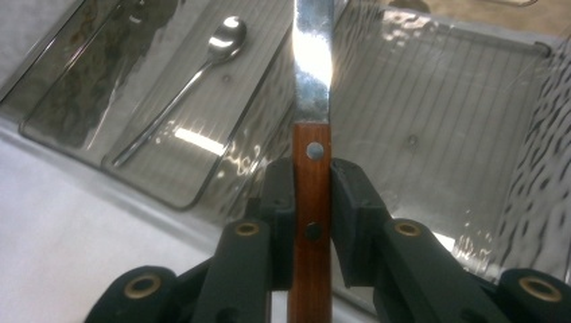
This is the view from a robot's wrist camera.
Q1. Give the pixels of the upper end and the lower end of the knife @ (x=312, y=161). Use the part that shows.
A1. (x=312, y=0) and (x=312, y=322)

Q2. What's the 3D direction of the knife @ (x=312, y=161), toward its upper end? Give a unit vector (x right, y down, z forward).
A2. [0.01, -1.00, 0.10]

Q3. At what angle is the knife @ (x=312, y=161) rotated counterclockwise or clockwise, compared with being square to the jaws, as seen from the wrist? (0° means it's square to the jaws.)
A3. 0°

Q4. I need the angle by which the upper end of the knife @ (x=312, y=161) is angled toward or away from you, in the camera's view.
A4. 7° away

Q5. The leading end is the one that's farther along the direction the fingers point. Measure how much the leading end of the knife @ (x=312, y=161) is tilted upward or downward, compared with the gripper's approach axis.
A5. 67° up

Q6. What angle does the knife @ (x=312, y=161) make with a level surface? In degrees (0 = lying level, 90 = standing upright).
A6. 15°

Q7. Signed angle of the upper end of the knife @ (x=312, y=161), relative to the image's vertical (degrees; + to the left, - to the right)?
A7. 0

